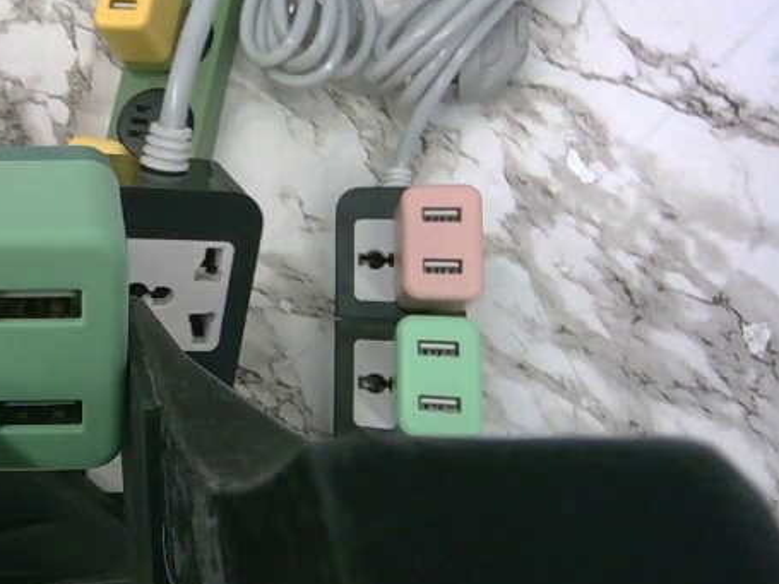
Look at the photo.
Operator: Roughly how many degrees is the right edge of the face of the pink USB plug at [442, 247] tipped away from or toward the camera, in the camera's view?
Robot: 4° away
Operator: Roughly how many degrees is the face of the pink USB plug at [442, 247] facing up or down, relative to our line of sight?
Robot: 10° up
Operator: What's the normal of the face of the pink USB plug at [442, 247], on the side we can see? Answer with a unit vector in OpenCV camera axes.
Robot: [0.01, -0.11, -0.99]
